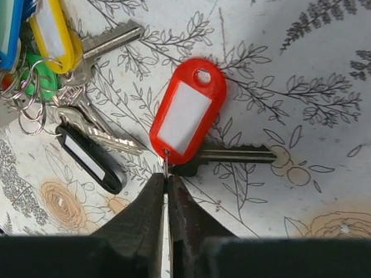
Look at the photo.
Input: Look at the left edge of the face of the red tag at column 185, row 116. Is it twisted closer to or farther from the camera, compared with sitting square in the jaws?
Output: farther from the camera
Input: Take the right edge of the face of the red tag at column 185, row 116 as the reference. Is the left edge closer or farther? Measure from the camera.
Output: farther
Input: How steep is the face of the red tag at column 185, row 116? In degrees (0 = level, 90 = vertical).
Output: 5°
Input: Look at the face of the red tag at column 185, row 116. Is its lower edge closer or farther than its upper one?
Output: farther
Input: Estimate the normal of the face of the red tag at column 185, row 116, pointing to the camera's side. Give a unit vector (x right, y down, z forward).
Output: [-0.49, 0.37, -0.79]
